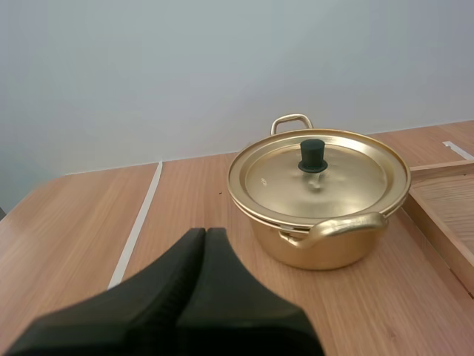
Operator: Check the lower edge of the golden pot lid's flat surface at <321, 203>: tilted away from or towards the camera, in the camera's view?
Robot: Towards the camera.
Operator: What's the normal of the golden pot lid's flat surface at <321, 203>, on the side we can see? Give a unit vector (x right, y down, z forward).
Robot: x=-0.16, y=-0.83, z=-0.54
